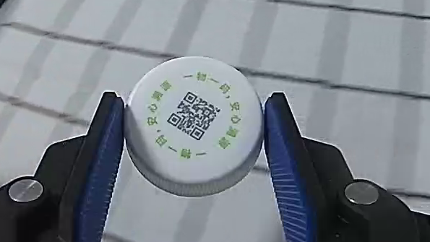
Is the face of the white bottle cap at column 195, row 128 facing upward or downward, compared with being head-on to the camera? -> Up
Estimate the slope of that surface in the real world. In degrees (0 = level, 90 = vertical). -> 15 deg
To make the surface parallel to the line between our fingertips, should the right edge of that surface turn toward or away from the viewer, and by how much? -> Turn it away from the viewer by 2 deg
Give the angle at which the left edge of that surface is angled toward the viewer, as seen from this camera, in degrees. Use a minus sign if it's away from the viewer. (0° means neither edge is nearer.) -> -2
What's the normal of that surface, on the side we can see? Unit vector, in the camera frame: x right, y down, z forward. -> [0.01, -0.31, -0.95]
